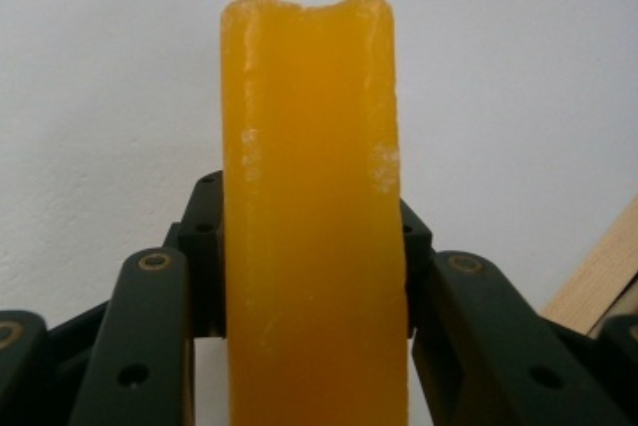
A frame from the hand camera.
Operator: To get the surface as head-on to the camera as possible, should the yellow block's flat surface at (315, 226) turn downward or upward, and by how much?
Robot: Turn it up by 3°.
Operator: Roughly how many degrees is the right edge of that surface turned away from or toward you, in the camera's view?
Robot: Away by 9°.
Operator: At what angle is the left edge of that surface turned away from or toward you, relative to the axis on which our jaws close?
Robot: Toward by 1°.
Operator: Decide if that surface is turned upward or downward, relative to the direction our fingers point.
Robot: Up.
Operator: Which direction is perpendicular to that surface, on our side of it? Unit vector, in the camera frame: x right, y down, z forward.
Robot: x=0.16, y=0.01, z=-0.99
